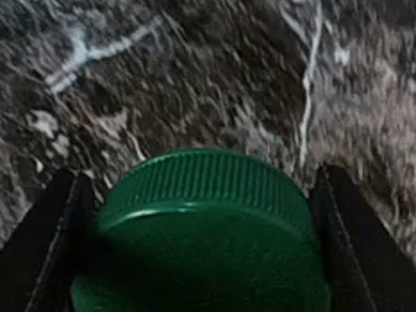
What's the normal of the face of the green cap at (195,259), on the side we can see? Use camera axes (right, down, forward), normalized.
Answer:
x=-0.05, y=0.53, z=-0.85
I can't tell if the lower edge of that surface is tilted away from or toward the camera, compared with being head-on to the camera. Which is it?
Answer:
Away
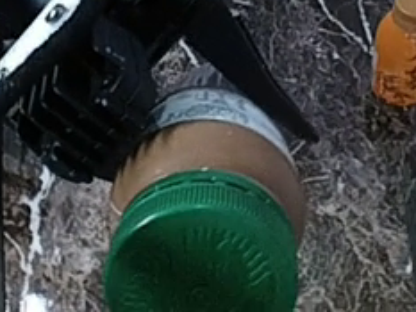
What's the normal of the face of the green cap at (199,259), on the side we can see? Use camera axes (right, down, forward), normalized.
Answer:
x=-0.05, y=0.35, z=-0.94
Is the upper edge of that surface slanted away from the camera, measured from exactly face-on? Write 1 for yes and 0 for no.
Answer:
0
